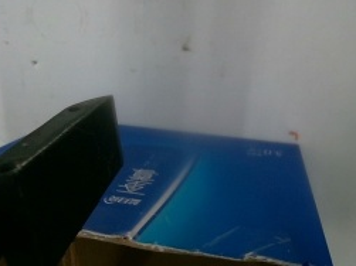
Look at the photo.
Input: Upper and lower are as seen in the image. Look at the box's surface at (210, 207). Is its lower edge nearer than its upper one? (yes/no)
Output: yes
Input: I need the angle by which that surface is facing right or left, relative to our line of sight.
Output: right by 6°
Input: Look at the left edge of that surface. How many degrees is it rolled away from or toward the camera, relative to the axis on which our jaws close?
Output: toward by 5°
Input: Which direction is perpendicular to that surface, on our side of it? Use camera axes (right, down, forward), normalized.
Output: [0.03, -0.93, -0.37]
